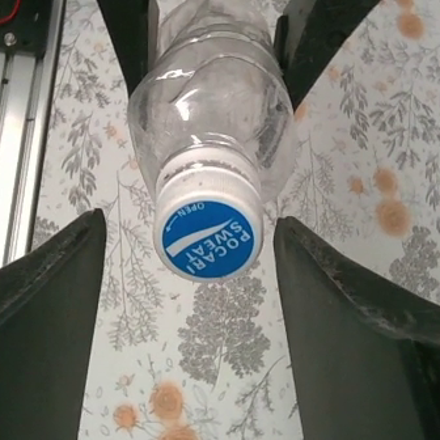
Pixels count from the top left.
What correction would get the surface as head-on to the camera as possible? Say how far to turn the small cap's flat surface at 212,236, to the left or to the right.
0°.
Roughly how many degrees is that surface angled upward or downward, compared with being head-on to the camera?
37° down.
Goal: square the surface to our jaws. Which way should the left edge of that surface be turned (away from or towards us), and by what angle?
Turn it 1° towards us.
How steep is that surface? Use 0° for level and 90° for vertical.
48°.
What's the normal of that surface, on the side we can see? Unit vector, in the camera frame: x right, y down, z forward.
x=0.02, y=0.57, z=-0.82
